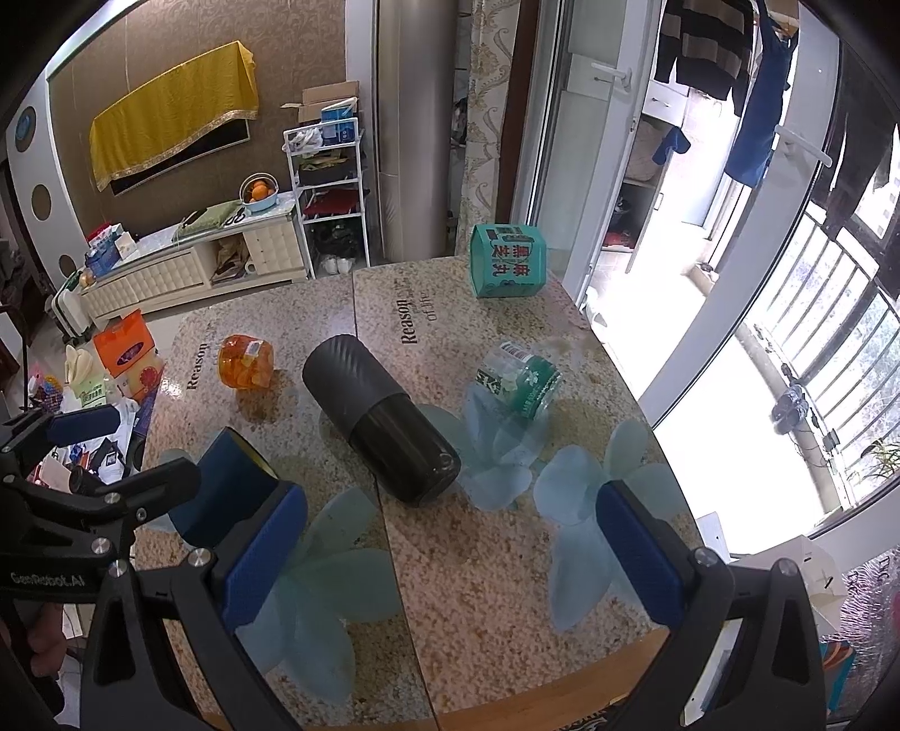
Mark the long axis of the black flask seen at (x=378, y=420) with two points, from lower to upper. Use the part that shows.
(x=440, y=493) and (x=319, y=344)
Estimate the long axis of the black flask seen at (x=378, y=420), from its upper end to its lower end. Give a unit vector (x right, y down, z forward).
(0.66, 0.67, -0.35)
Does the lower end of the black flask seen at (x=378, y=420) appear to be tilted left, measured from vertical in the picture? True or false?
False
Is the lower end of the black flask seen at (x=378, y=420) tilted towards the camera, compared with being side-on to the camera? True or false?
True
